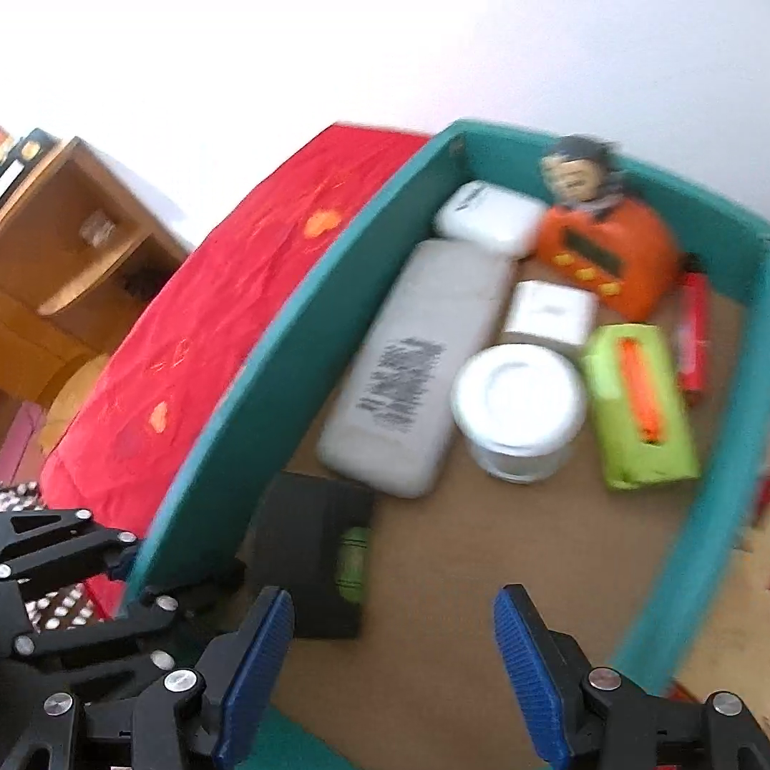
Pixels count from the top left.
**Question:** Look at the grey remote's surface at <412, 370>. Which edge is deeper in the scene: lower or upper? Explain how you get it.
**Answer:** Normal (right, down, forward): x=-0.27, y=-0.44, z=-0.85
Result: the upper edge

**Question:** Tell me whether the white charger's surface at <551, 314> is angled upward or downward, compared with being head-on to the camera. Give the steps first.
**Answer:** Normal (right, down, forward): x=-0.30, y=-0.45, z=-0.84
Result: upward

